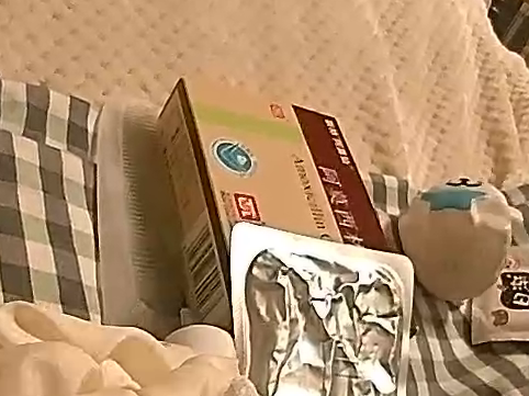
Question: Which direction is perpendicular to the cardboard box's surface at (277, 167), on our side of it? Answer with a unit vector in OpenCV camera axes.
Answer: [0.49, -0.63, -0.60]

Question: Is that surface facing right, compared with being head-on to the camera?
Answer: yes

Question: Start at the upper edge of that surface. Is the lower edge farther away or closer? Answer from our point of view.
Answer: closer

